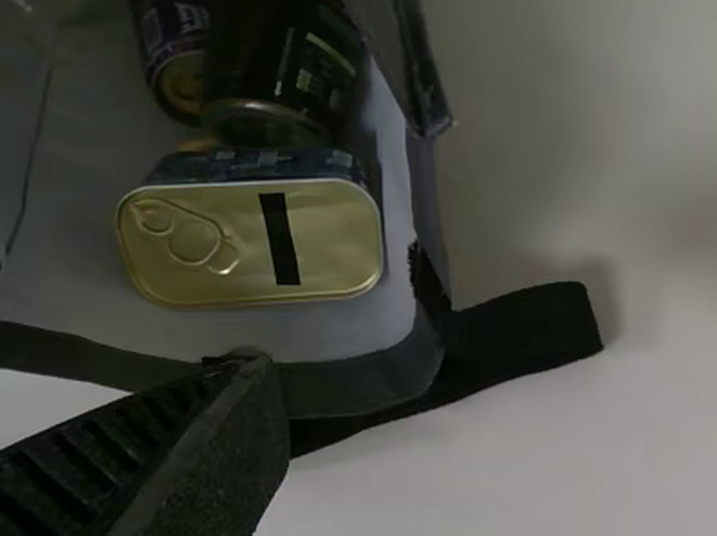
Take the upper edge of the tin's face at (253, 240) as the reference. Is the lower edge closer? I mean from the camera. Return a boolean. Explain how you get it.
Normal (right, down, forward): [-0.03, 0.43, -0.90]
Result: False

